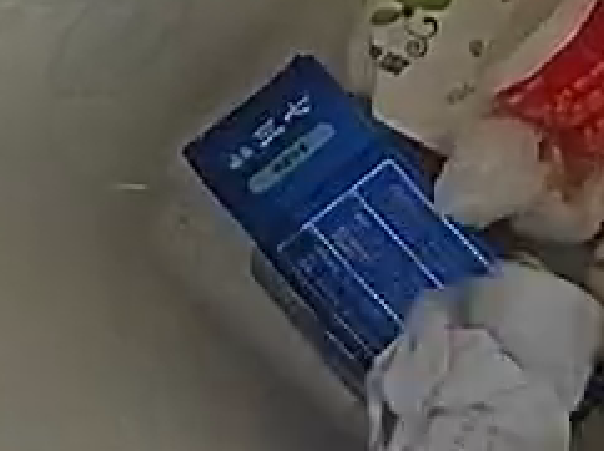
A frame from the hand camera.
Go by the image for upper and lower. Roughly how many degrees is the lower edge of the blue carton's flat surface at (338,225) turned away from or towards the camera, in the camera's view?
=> Away from the camera by 4°.
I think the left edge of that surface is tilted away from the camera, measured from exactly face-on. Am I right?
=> Yes.
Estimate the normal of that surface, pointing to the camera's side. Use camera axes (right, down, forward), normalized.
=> x=-0.27, y=0.06, z=-0.96
